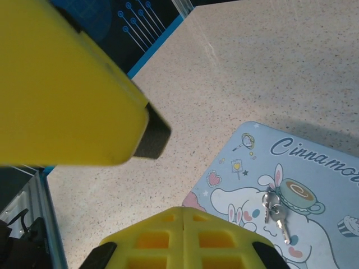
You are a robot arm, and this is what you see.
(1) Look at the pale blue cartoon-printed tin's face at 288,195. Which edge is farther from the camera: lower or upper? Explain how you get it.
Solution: Normal (right, down, forward): x=-0.54, y=-0.53, z=-0.65
Result: upper
